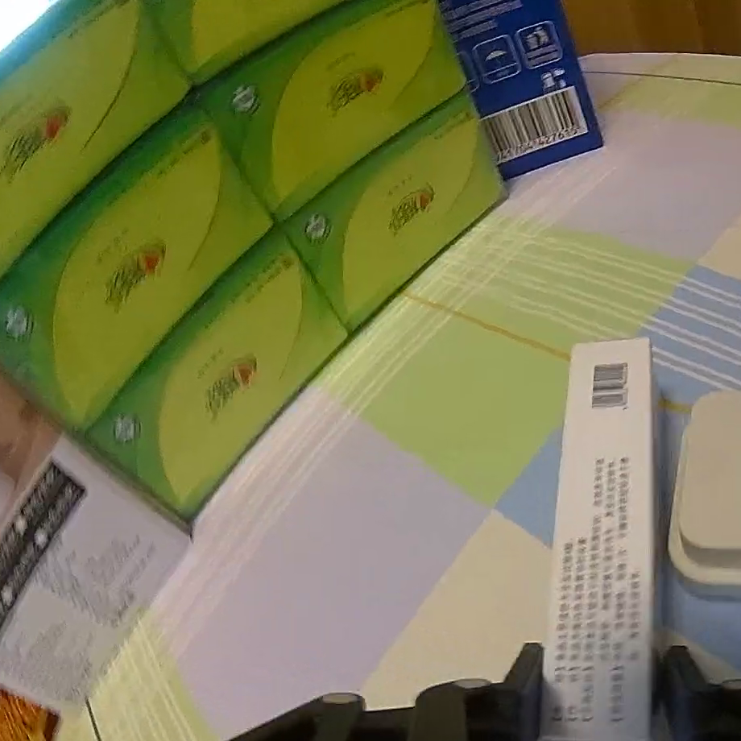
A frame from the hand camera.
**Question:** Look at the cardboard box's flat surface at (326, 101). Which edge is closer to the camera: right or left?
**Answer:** Left.

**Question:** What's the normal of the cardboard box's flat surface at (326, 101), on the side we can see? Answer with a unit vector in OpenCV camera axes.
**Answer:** (0.55, 0.29, -0.78)

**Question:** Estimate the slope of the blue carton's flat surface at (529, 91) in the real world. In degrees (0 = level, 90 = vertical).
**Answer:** 89 degrees.

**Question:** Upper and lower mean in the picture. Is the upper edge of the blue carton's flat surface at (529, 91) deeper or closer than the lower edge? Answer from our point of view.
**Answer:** Closer.

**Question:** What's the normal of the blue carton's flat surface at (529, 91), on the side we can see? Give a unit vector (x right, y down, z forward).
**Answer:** (0.03, 0.61, -0.79)

